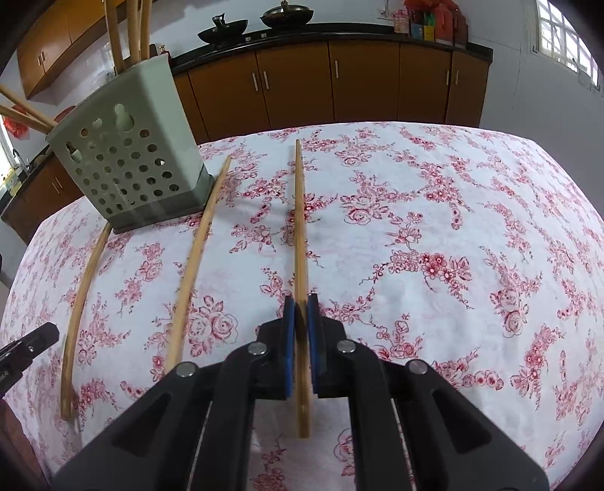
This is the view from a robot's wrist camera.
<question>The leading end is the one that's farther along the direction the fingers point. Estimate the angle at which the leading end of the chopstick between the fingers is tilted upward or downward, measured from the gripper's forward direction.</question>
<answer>upward by 37 deg</answer>
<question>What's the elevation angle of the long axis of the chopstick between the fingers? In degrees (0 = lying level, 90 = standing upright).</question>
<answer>0 deg</answer>
